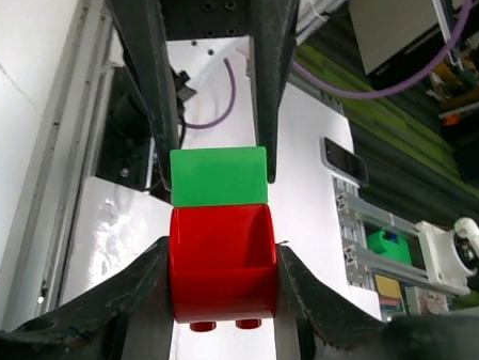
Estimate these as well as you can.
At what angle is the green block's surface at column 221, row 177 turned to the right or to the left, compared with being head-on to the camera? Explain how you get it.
Normal (right, down, forward): x=0.06, y=-0.02, z=-1.00
Result: 1 degree right
